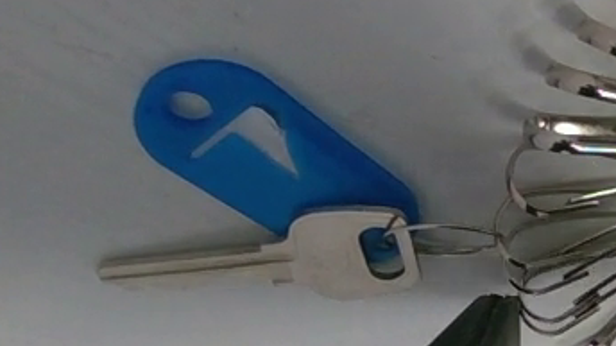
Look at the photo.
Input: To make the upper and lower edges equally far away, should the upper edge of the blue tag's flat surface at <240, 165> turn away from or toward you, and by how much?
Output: turn it away from me by 39 degrees
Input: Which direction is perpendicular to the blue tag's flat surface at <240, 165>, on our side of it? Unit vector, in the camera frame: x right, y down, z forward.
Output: x=-0.06, y=0.63, z=-0.78
